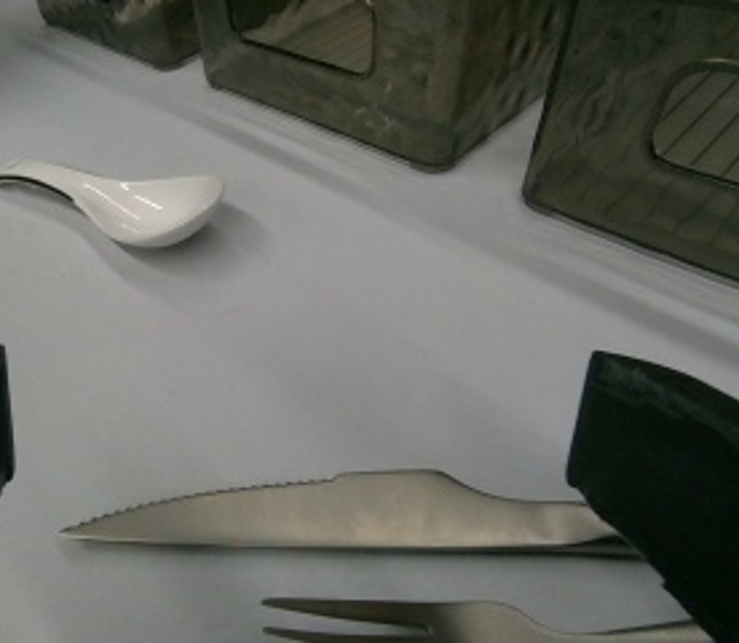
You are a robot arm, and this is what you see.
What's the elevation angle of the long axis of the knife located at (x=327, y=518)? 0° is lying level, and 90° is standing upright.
1 degree
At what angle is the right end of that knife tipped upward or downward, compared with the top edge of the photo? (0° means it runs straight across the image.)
1 degree up
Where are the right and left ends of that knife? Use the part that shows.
(x=628, y=514) and (x=63, y=521)
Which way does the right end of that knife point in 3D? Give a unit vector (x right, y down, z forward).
x=1.00, y=-0.06, z=0.08
